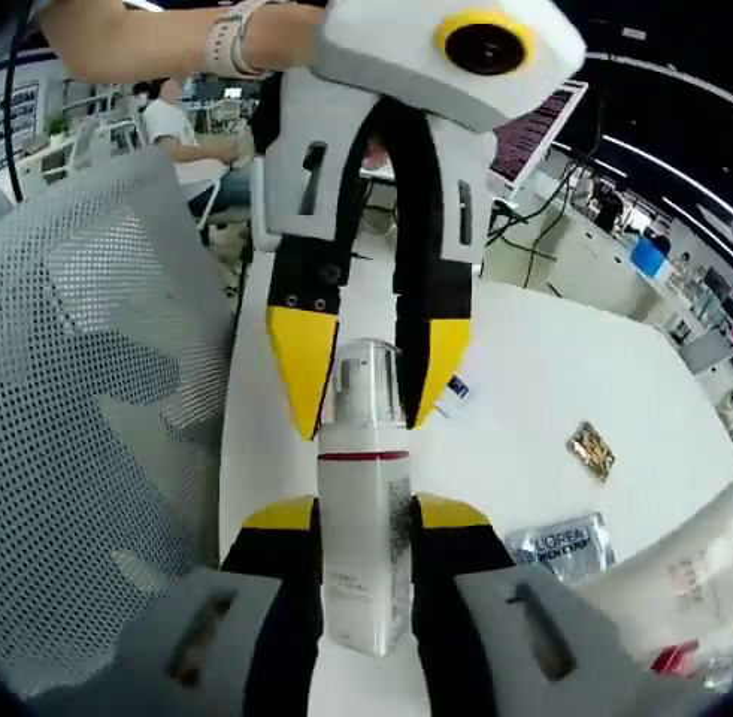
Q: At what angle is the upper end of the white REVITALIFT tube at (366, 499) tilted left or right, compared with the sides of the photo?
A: 0°.
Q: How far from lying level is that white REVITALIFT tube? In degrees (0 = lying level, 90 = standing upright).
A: 24°.
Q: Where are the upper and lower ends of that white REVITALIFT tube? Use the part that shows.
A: (365, 339) and (368, 655)
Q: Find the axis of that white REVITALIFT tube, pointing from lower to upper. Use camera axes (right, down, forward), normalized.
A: (-0.01, -0.93, 0.36)
